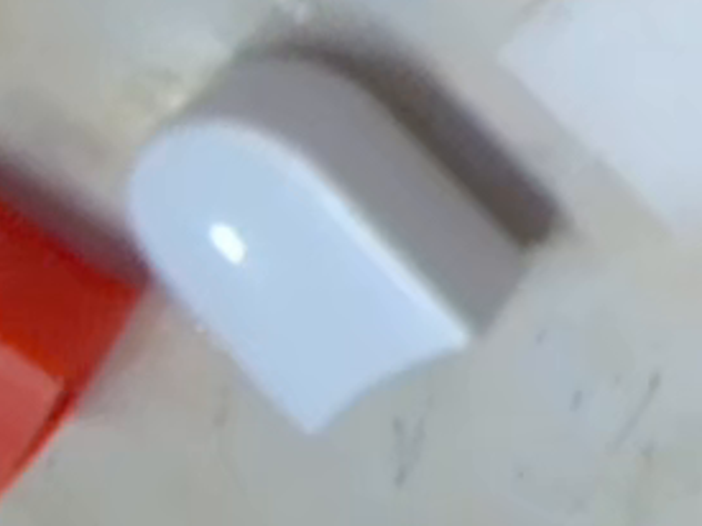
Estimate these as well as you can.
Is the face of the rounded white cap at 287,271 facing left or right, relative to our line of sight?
Left.
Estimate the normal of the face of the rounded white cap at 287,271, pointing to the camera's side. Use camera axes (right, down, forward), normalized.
(-0.53, 0.58, -0.62)
